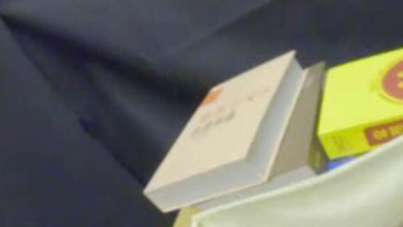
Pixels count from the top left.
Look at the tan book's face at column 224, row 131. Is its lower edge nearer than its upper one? yes
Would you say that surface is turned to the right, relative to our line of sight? no
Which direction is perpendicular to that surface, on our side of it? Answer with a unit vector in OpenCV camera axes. [-0.60, -0.75, -0.29]
